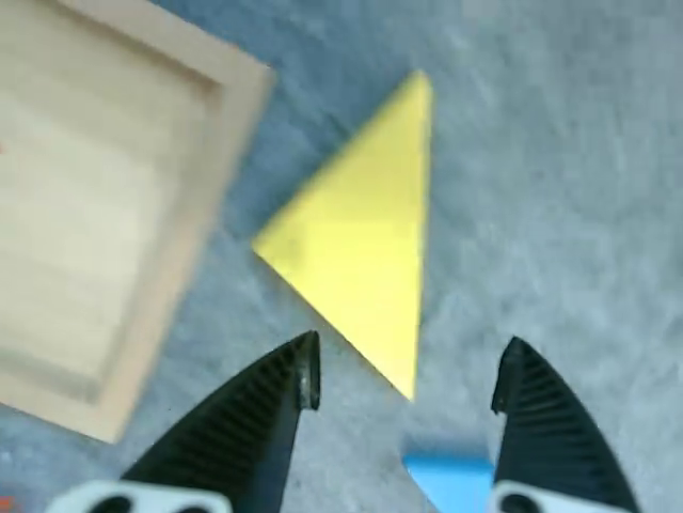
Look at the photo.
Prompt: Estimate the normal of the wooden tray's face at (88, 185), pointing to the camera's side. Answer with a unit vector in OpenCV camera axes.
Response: (0.08, 0.23, -0.97)

